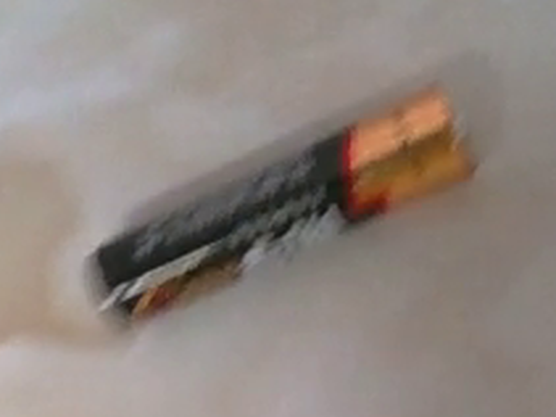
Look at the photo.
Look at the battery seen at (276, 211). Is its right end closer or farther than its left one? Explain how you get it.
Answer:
Ends: right (460, 123); left (96, 297)
Axis, left to right (right, down, forward): x=0.88, y=-0.41, z=-0.24
Result: closer
